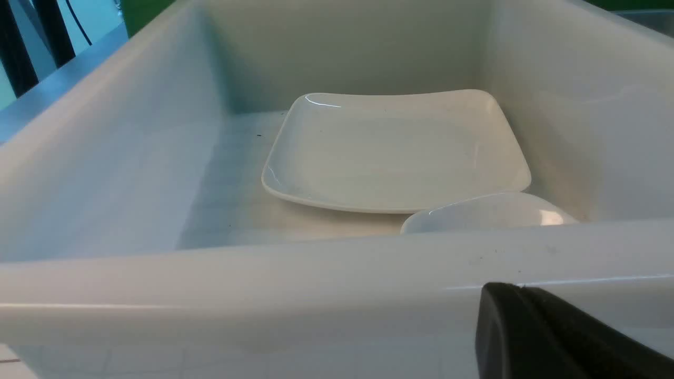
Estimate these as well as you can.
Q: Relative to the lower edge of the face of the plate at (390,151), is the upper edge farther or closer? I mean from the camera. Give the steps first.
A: Normal (right, down, forward): x=-0.07, y=-0.82, z=-0.56
Result: farther
